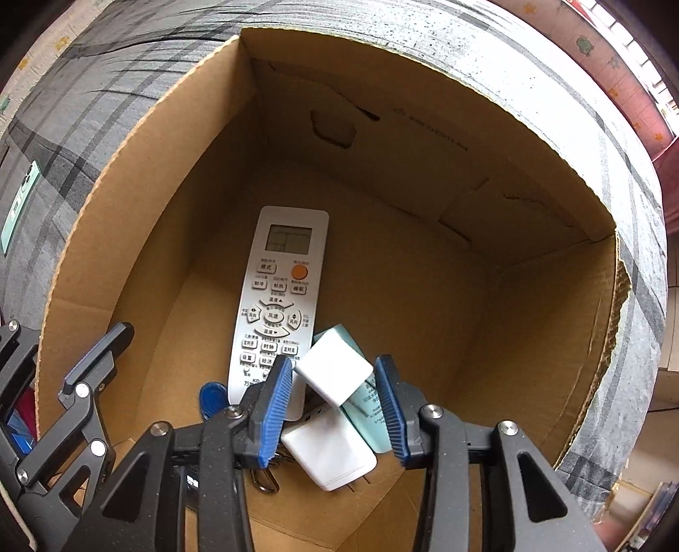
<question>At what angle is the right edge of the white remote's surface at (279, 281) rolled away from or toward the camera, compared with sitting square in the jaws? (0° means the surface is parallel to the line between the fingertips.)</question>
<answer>Away by 1 degree</answer>
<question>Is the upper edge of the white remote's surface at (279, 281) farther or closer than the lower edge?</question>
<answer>Farther</answer>
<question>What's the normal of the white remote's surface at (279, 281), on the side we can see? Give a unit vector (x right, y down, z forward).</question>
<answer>[0.03, -0.29, -0.96]</answer>
